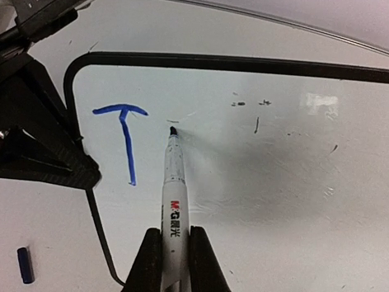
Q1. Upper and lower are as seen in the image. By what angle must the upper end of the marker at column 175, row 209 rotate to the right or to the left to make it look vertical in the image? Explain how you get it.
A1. Ends: upper column 174, row 127; lower column 176, row 291
Result: Turn it right by 1 deg.

